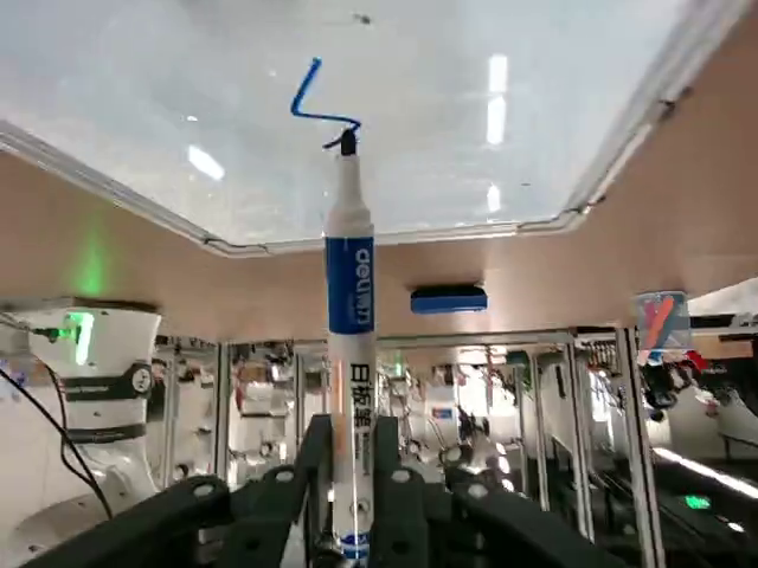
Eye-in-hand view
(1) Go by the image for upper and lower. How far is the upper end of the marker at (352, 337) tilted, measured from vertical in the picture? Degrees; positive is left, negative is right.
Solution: 1
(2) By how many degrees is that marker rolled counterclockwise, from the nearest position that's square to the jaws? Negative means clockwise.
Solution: 0
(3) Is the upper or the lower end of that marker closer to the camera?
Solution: the upper end
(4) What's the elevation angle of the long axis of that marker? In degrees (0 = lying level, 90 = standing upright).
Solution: 70°
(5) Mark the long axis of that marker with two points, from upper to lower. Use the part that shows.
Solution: (348, 130) and (357, 562)
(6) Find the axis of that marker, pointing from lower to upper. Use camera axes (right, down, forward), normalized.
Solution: [-0.01, -0.99, -0.16]
